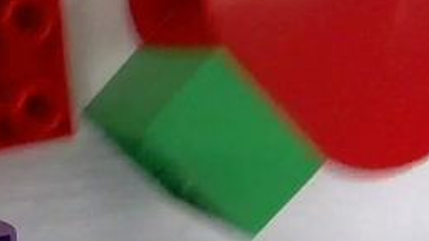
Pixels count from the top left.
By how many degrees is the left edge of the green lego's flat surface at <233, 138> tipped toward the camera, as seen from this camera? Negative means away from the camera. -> 31
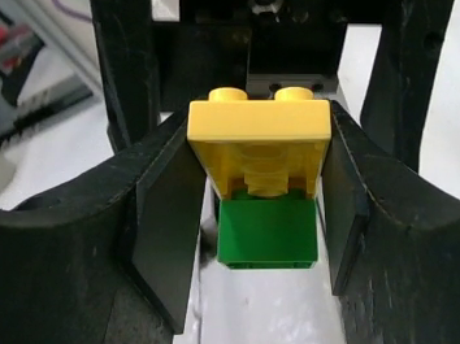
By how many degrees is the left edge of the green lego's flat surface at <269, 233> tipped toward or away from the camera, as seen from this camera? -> 1 degree away
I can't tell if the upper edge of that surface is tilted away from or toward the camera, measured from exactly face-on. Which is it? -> away
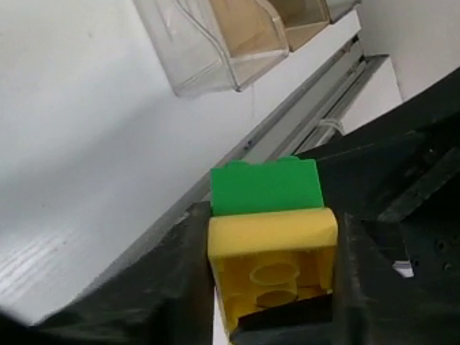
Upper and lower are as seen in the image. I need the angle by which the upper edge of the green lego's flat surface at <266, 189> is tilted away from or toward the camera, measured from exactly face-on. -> 36 degrees away
